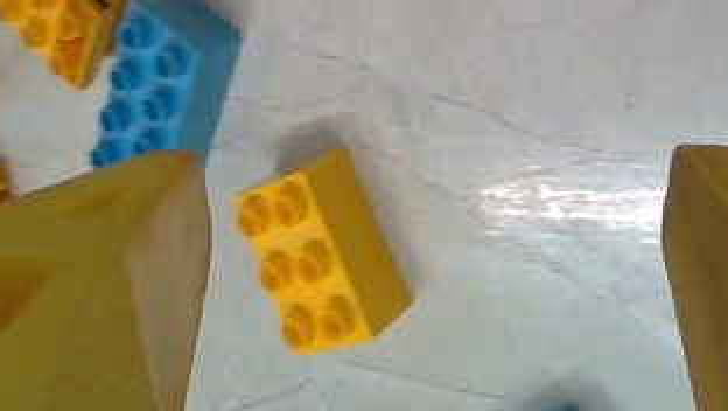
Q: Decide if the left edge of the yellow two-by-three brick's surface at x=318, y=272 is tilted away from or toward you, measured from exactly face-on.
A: away from me
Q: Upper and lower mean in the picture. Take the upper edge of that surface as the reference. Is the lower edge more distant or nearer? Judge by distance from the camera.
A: more distant
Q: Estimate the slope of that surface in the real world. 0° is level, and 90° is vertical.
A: 4°
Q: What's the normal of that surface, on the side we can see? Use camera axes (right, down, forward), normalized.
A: [-0.55, 0.36, -0.75]
